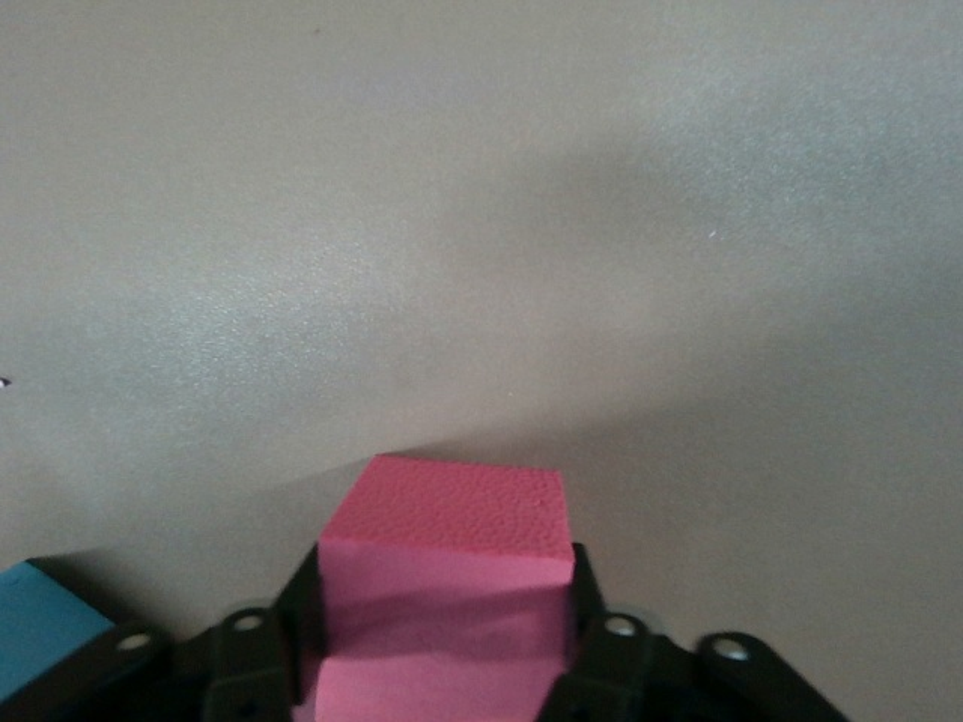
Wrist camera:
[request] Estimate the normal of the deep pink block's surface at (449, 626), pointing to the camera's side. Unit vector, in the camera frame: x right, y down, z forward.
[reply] (-0.05, 0.21, -0.98)
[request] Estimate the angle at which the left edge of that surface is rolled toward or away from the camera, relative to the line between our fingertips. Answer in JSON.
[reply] {"direction": "away", "degrees": 3}
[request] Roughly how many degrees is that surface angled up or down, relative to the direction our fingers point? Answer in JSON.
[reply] {"direction": "down", "degrees": 8}
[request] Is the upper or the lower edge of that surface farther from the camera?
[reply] The lower edge
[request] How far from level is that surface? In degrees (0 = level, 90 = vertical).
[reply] 2 degrees
